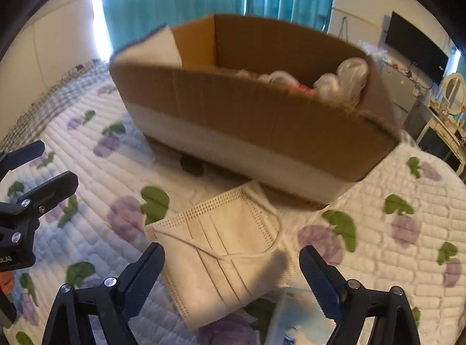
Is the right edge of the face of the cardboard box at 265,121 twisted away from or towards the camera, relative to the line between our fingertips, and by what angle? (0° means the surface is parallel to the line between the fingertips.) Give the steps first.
Normal (right, down, forward): [-0.40, 0.76, -0.51]
Line between the fingertips: [1.00, 0.00, 0.01]
Result: 24° towards
